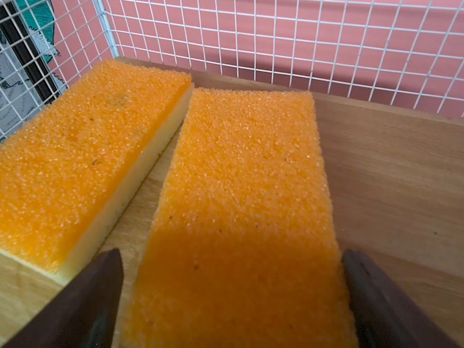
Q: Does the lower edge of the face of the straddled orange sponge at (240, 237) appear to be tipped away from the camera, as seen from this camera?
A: No
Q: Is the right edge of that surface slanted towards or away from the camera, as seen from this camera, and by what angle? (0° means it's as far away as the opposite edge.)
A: 0 degrees
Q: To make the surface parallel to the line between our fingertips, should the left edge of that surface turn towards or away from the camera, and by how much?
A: Turn it towards the camera by 2 degrees
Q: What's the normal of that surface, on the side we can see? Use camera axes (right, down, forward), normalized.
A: (-0.03, -0.62, -0.78)
